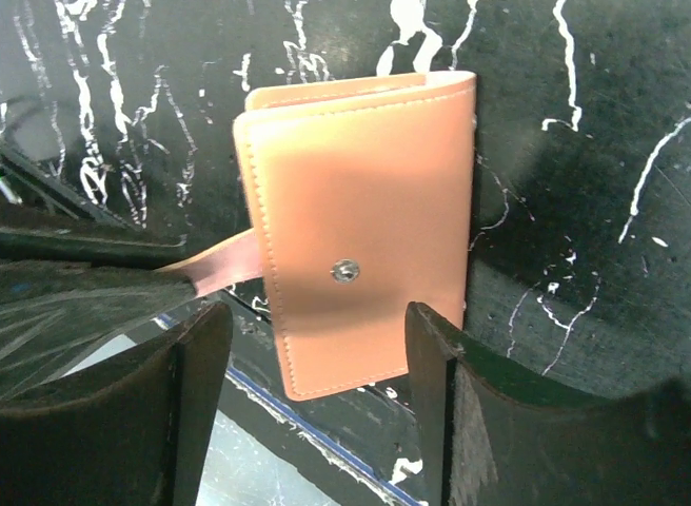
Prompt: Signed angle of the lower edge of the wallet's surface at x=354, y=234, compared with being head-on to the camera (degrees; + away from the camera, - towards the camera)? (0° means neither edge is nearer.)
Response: 24

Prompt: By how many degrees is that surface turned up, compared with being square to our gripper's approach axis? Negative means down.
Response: 23

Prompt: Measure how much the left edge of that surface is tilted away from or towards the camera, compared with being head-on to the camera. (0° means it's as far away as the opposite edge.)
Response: 20 deg towards the camera

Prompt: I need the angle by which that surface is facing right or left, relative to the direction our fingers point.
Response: 17 deg right

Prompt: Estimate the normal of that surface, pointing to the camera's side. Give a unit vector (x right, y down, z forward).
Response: (0.30, 0.42, -0.86)

